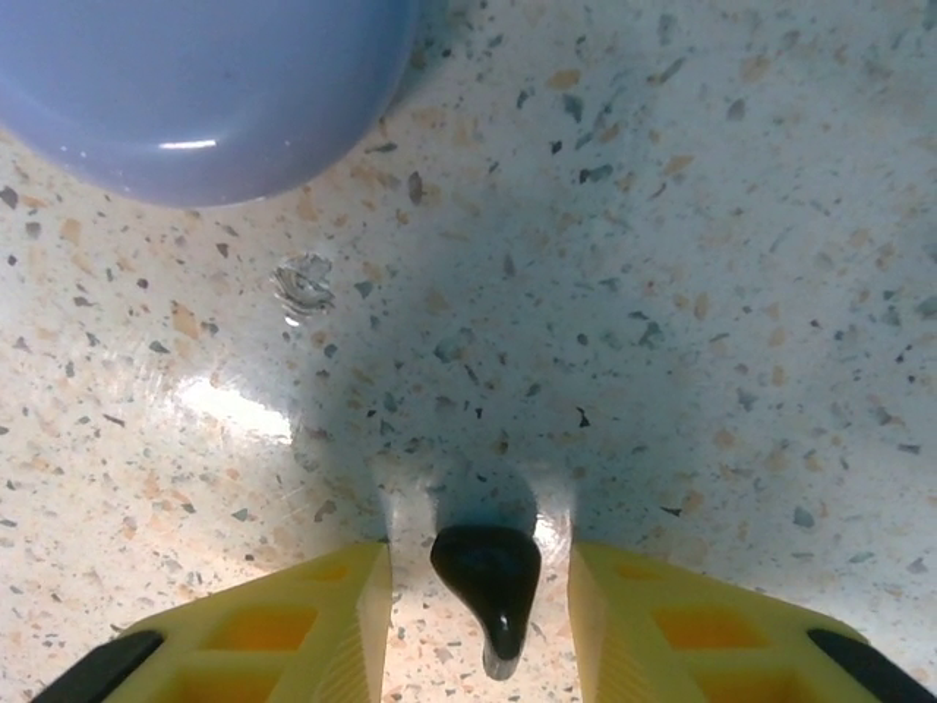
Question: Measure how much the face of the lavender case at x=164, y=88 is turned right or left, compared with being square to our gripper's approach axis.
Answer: 1 degree left

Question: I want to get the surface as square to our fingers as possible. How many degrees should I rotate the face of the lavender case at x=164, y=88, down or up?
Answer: Turn it 1 degree up

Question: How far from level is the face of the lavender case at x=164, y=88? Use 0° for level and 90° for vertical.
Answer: 6 degrees

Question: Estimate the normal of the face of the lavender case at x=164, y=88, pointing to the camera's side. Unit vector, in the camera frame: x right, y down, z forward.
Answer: (-0.03, 0.45, -0.89)

